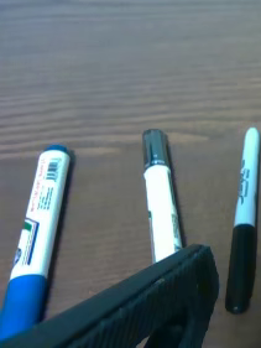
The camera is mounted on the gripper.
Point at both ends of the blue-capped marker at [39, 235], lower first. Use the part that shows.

[19, 336] and [54, 145]

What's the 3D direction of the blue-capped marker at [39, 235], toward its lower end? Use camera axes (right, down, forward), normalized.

[0.02, 0.75, -0.66]

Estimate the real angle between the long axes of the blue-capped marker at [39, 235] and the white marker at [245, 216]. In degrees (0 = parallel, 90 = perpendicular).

14°.

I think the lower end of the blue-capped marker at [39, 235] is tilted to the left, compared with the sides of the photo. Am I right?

Yep.

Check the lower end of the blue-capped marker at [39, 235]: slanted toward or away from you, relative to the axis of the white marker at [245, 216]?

Toward.

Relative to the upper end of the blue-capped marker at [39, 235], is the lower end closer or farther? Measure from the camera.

Closer.

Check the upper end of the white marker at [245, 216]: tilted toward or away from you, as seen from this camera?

Away.

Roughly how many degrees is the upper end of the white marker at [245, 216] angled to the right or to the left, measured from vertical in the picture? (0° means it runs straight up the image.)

4° right.

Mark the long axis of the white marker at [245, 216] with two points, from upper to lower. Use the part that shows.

[252, 128] and [239, 312]

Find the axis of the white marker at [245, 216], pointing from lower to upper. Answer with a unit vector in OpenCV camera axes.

[0.19, -0.81, 0.56]

